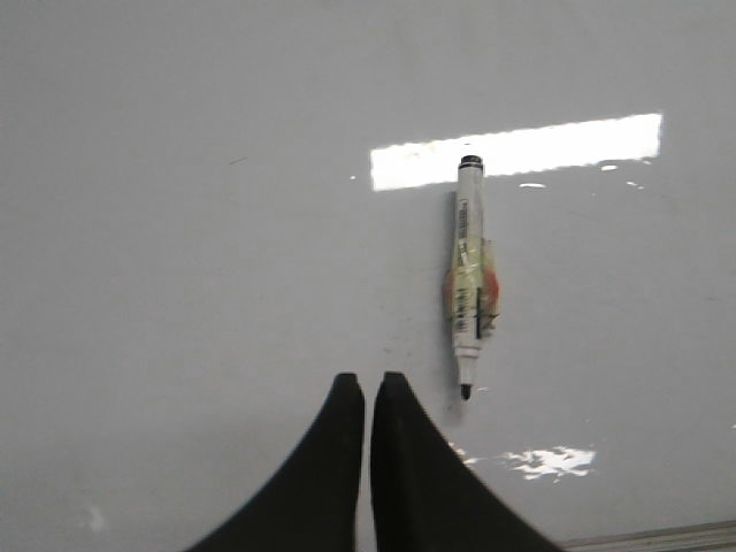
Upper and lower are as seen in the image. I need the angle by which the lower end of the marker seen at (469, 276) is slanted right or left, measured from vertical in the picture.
left by 1°
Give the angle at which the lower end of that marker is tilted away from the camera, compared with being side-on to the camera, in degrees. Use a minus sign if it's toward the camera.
-13
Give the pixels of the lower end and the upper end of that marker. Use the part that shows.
(468, 399) and (471, 155)
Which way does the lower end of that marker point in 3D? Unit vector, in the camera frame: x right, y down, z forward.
[-0.06, 0.98, -0.20]
